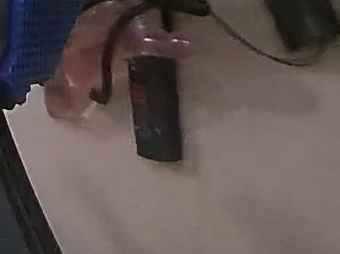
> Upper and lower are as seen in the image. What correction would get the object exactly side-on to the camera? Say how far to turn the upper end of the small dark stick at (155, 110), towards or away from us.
Turn it 18° away from us
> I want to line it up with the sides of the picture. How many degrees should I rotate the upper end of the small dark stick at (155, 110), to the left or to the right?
Turn it 6° right
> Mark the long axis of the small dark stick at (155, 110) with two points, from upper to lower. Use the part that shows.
(150, 55) and (162, 164)
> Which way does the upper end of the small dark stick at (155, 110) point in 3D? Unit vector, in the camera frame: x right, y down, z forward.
(-0.06, -0.94, -0.33)
